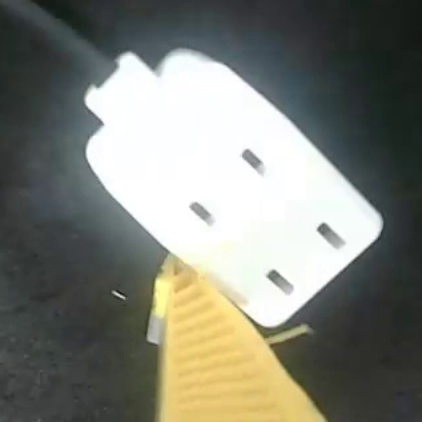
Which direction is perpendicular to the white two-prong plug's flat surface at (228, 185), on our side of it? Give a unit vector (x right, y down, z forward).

(0.16, 0.44, -0.89)

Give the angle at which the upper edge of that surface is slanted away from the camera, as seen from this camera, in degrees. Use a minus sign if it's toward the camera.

-24

